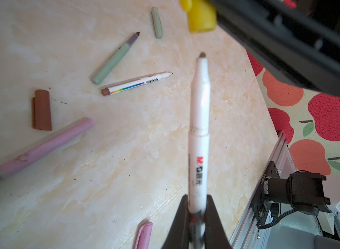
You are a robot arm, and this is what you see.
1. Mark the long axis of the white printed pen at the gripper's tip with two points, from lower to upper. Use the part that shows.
(195,248) and (200,52)
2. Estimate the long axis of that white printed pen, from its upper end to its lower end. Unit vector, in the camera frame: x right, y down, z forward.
[0.03, 0.96, 0.27]
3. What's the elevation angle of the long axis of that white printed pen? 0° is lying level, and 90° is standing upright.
24°
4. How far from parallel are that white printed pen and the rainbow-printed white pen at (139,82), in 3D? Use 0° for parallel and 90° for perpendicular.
76°
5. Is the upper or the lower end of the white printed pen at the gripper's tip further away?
The lower end
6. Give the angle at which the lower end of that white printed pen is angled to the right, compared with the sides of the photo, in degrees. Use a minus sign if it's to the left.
-2
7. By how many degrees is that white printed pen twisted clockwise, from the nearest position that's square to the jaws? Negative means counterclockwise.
1
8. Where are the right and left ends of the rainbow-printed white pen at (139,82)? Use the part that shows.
(172,72) and (101,93)
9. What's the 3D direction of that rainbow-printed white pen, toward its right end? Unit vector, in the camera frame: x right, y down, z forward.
[0.71, -0.43, 0.55]
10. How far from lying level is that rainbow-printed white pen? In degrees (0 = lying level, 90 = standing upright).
1°
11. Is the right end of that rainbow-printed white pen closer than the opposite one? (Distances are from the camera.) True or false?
False
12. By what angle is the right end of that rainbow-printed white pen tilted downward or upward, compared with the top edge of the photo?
16° upward
